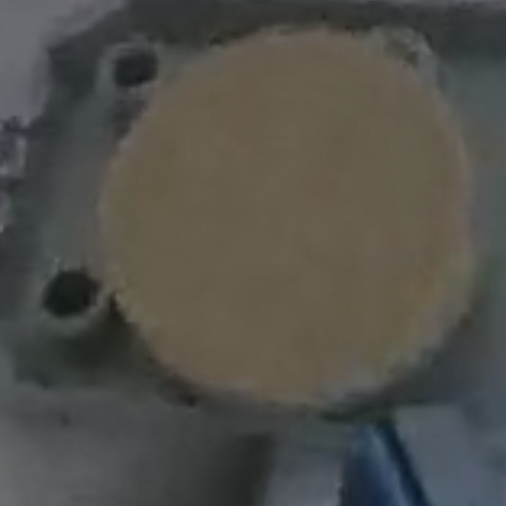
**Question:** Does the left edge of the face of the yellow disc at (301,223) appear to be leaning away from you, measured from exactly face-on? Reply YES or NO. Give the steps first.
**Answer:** Normal (right, down, forward): x=-0.26, y=-0.23, z=-0.94
Result: YES

